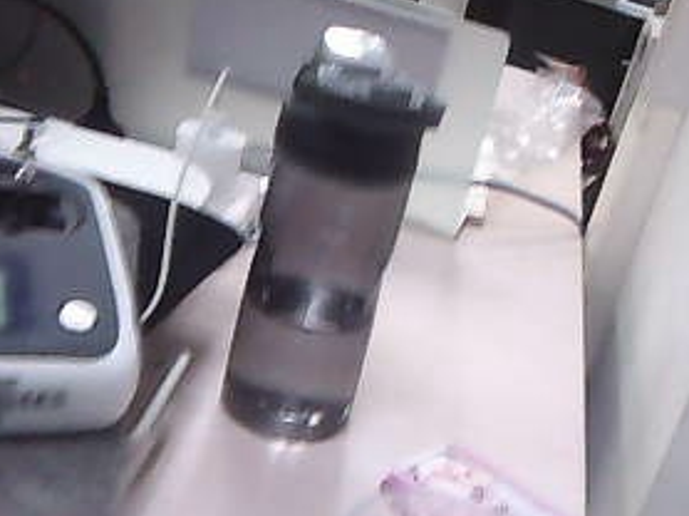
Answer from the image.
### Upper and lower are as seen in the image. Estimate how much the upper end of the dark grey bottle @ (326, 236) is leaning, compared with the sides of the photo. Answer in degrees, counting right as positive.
14

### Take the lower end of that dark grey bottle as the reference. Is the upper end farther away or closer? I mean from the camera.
closer

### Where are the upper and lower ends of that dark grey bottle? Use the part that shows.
(378, 35) and (275, 436)

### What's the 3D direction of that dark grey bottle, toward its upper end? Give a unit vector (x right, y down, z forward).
x=0.23, y=-0.87, z=-0.44

